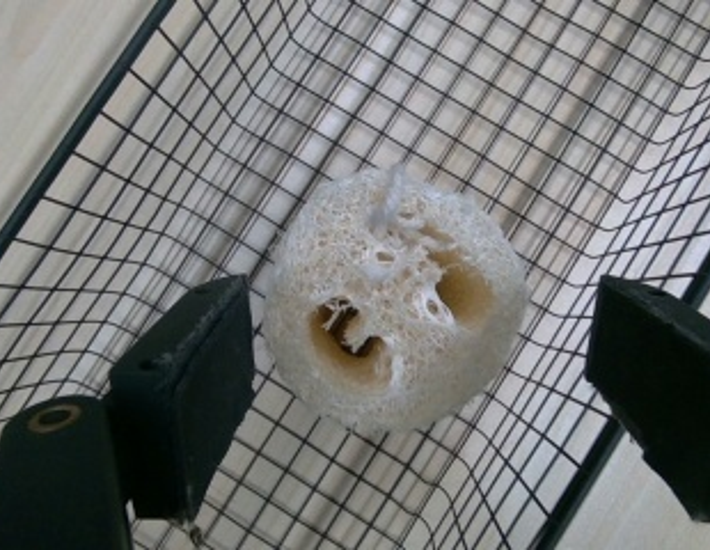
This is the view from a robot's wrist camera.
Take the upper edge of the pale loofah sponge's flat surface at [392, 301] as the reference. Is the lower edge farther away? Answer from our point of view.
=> yes
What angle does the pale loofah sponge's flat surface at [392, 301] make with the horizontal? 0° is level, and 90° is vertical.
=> 15 degrees
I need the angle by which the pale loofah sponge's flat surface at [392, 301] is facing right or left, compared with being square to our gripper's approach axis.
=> right by 2 degrees
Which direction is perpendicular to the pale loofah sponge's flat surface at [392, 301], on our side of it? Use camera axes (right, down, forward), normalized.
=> x=0.00, y=0.20, z=-0.98
